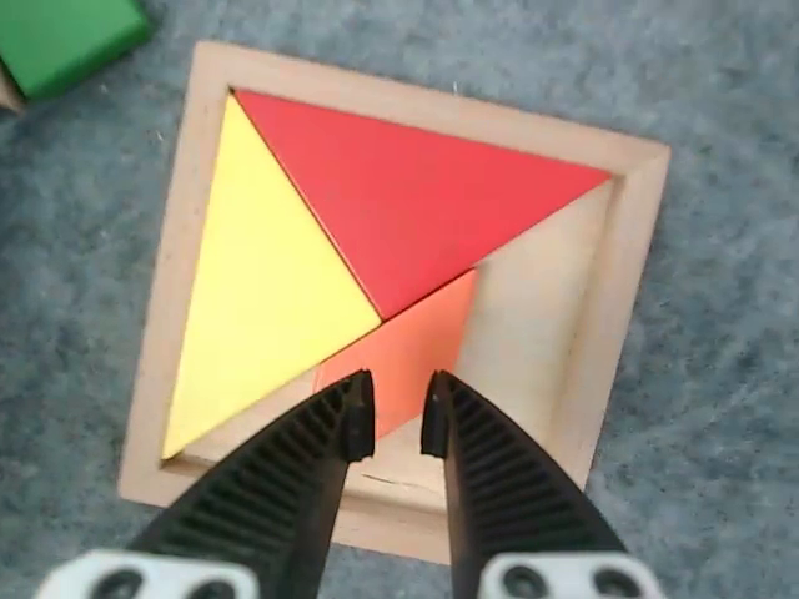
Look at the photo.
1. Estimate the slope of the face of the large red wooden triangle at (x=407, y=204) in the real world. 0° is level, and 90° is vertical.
1 degree
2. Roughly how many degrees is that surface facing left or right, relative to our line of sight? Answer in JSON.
{"direction": "right", "degrees": 1}
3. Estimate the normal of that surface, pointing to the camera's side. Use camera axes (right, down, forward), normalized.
x=0.01, y=0.08, z=-1.00
